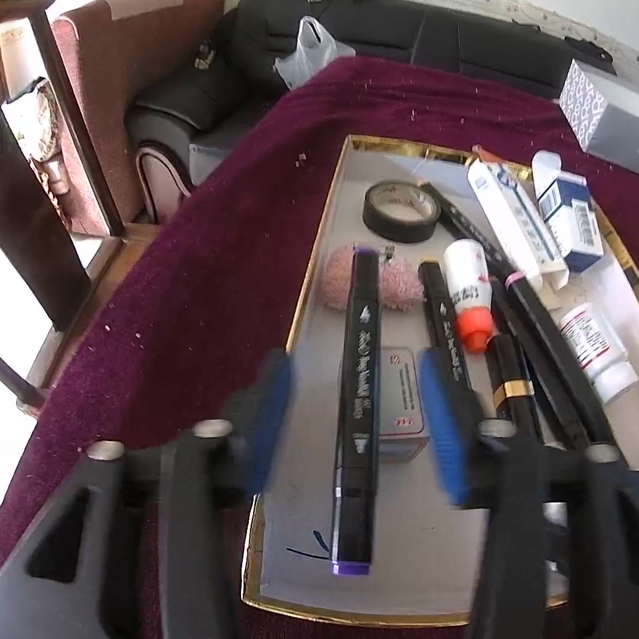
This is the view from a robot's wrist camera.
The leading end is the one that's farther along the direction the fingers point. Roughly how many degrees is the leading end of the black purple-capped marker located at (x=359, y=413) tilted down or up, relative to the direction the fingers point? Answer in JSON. {"direction": "up", "degrees": 29}
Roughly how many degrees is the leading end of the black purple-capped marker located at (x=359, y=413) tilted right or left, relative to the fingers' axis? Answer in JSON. {"direction": "right", "degrees": 4}
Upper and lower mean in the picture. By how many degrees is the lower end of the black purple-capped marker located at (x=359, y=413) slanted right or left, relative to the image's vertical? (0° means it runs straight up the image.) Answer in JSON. {"direction": "left", "degrees": 3}
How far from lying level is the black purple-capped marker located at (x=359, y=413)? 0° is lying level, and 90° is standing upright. 1°
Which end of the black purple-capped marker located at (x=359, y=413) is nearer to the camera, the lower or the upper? The lower end
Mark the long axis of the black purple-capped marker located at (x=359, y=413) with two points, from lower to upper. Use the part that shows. (x=350, y=574) and (x=366, y=248)
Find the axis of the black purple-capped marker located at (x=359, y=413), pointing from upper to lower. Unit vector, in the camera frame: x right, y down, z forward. x=-0.11, y=0.79, z=-0.60
